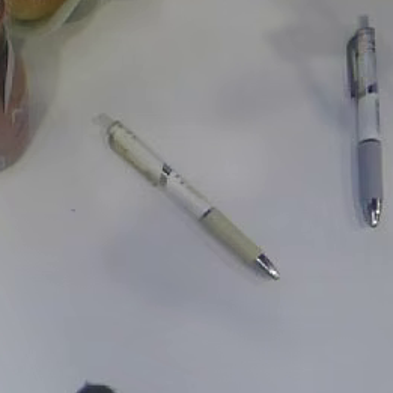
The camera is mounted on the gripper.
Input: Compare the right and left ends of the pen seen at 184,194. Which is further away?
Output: left
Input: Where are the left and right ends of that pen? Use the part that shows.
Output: 97,117 and 278,277
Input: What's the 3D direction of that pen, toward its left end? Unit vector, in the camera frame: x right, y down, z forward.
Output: [-0.71, -0.67, 0.20]
